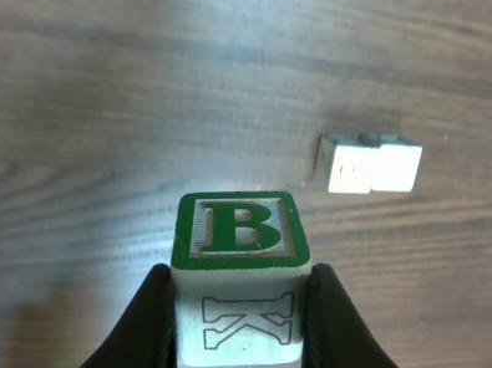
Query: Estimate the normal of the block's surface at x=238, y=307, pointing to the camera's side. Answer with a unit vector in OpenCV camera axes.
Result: [0.09, 0.46, -0.88]
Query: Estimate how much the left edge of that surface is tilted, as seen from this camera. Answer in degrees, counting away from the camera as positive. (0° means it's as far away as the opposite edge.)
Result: -5
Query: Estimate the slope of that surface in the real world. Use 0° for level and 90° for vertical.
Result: 7 deg
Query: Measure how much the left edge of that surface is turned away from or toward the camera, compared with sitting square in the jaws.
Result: 4 deg toward
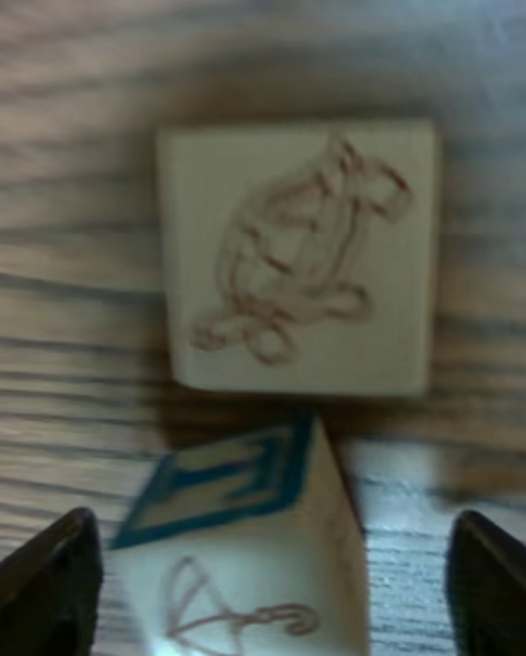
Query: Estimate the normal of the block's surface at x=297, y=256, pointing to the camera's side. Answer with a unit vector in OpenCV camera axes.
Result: [-0.14, 0.29, -0.95]
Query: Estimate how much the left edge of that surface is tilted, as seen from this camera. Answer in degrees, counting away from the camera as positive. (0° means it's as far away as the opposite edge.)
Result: 5
